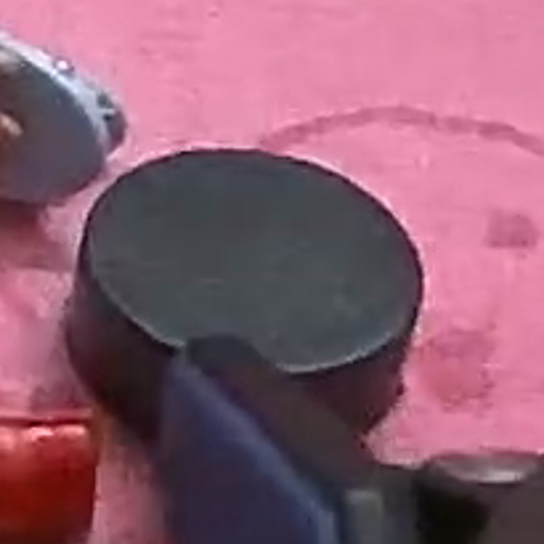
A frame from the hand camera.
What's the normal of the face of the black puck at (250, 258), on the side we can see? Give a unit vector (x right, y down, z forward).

(0.11, -0.77, -0.63)

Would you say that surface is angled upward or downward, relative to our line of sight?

Up

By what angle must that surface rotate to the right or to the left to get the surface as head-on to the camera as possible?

Turn it 10° left

